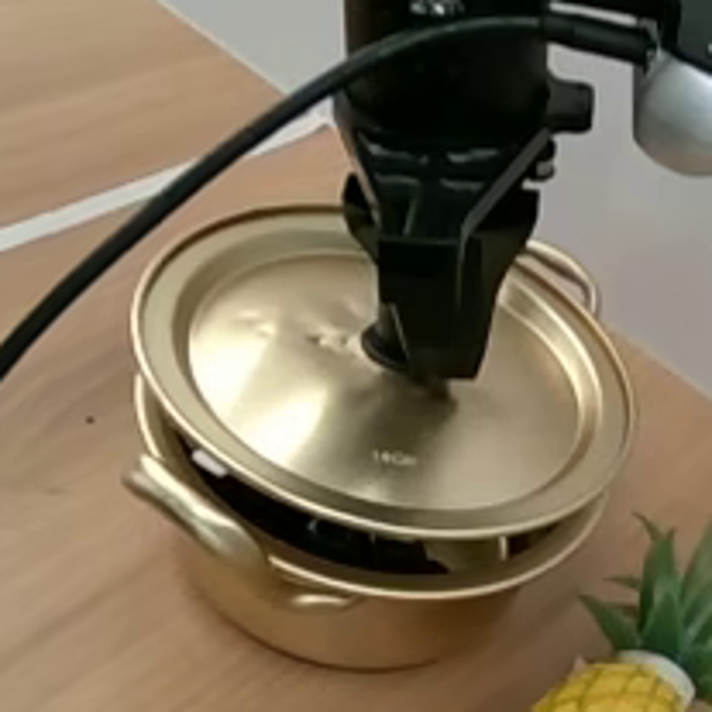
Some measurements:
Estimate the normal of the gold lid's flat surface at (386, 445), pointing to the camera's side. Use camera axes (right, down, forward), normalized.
(0.29, -0.72, -0.63)
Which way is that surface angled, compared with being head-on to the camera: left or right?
Right
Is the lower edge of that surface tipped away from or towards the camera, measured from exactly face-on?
Towards
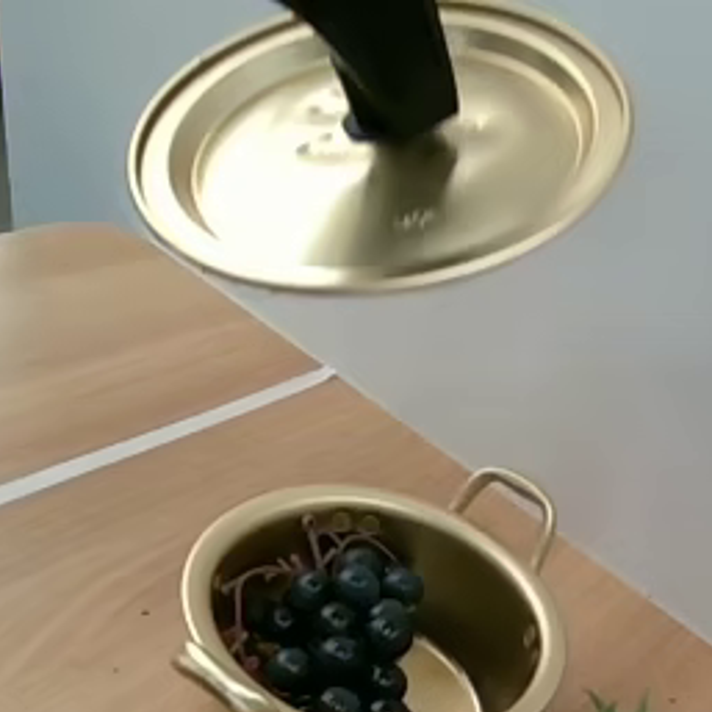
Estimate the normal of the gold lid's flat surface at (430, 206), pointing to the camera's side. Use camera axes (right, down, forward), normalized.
(-0.10, -0.76, -0.64)
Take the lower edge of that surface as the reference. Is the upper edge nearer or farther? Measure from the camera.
Farther
